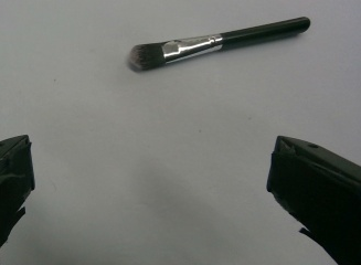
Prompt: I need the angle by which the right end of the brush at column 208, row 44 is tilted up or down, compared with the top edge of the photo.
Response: 11 degrees up.

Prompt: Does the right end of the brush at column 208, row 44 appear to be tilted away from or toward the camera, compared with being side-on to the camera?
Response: Away from the camera.

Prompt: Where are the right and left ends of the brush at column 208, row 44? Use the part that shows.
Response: column 309, row 24 and column 129, row 59

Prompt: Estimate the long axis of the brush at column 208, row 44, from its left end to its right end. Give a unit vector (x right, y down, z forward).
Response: [0.93, -0.22, 0.28]

